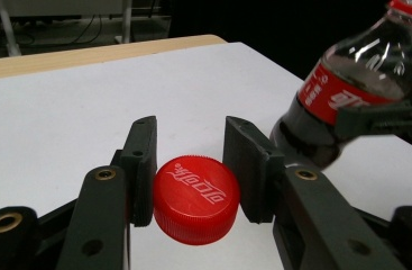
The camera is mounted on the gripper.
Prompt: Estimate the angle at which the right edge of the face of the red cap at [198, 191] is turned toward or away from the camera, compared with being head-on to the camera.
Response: away from the camera by 7°

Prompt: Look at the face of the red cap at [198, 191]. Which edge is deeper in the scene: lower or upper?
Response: the upper edge

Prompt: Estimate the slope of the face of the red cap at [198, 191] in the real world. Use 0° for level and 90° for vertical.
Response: 11°

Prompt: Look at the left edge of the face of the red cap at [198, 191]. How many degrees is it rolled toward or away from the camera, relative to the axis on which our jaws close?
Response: toward the camera by 2°

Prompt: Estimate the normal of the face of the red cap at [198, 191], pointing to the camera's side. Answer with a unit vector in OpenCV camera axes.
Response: [0.11, -0.79, -0.61]

